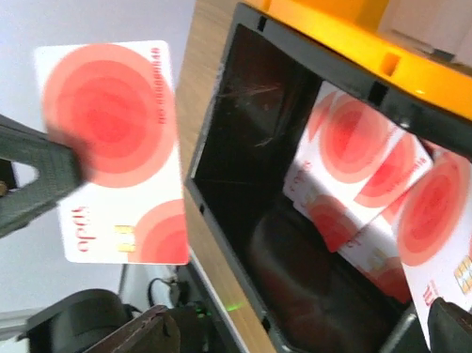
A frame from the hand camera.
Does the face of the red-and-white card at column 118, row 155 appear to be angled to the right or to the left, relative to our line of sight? Left.
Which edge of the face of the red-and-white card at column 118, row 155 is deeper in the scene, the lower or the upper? Lower.
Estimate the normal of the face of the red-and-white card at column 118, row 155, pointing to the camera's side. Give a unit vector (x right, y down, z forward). (-0.22, 0.18, -0.96)
